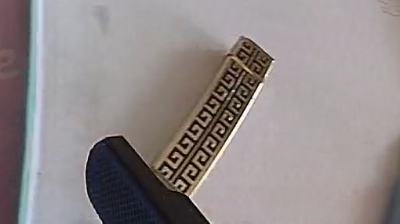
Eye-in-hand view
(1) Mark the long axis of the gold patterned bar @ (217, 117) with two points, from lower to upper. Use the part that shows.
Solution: (169, 186) and (259, 44)
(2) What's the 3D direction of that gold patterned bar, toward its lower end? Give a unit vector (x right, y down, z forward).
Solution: [-0.48, 0.67, -0.57]
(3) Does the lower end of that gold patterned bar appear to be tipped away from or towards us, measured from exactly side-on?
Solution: Towards.
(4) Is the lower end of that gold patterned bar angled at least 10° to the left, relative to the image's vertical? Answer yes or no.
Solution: Yes.
